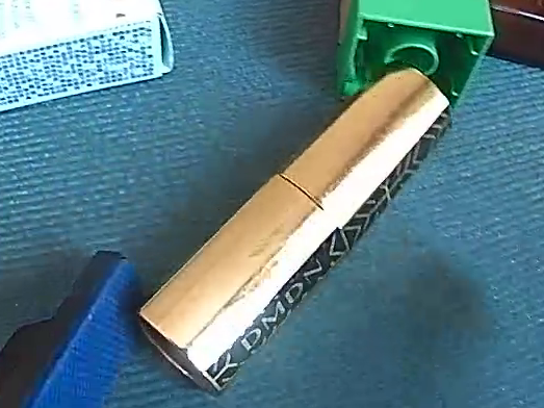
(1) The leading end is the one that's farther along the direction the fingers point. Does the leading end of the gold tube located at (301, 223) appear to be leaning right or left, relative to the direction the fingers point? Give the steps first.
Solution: Ends: upper (430, 81); lower (170, 361)
Axis, lower to upper (right, down, forward): [0.66, -0.68, 0.32]
Fingers: [0.09, -0.43, 0.90]
Result: Right
